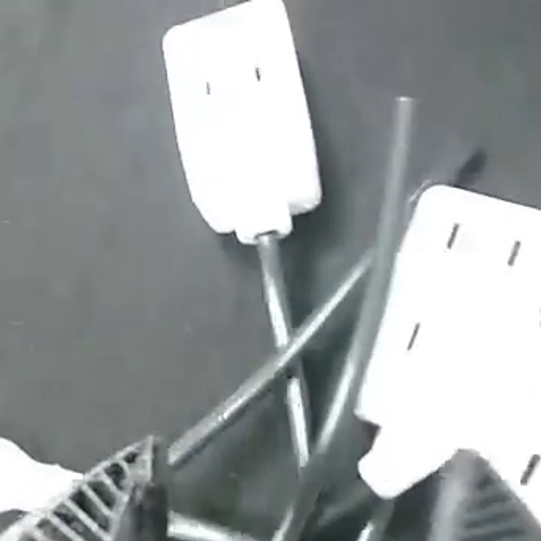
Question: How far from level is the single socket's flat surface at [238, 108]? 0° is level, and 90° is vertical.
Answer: 4°

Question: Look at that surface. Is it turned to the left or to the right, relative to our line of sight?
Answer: left

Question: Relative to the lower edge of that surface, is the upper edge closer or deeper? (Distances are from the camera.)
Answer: deeper

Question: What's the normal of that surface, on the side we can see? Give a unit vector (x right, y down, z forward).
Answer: x=-0.16, y=-0.27, z=-0.95

